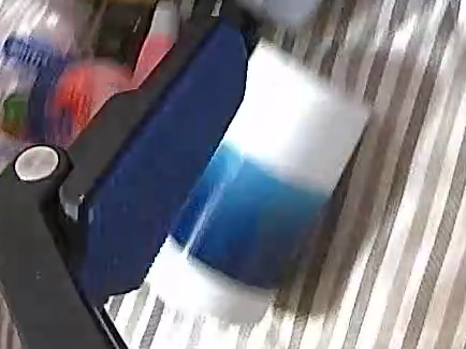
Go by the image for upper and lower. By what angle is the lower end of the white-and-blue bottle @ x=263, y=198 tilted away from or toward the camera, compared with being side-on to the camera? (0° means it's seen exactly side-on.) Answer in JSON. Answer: {"direction": "away", "degrees": 20}
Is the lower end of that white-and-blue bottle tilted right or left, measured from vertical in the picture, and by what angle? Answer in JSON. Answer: {"direction": "left", "degrees": 25}
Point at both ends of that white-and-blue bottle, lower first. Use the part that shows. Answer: x=207, y=323 and x=323, y=72
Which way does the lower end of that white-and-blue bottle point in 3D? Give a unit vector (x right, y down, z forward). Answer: (-0.42, 0.85, 0.32)
